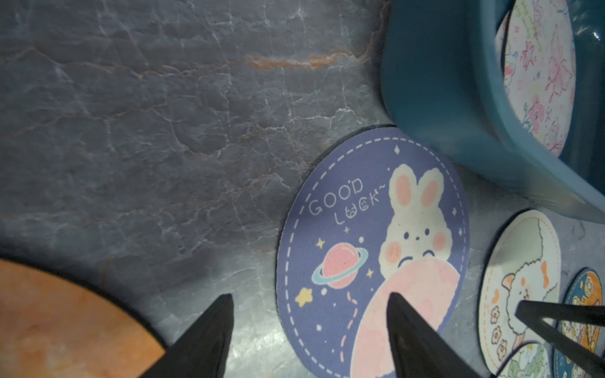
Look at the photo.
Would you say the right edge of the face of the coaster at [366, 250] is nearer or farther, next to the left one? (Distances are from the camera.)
Farther.

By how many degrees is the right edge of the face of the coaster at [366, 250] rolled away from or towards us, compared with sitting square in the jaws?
23 degrees away.

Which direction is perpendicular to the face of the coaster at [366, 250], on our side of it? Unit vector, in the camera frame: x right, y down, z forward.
[0.38, 0.07, -0.92]

